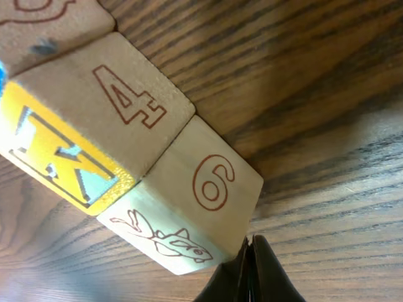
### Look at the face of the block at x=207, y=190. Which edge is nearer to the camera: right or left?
left

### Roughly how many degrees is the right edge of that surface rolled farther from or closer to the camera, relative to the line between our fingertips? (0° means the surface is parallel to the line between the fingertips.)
42 degrees farther

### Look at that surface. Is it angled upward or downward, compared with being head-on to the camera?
up

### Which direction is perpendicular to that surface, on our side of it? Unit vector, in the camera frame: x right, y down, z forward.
[0.55, -0.37, -0.75]

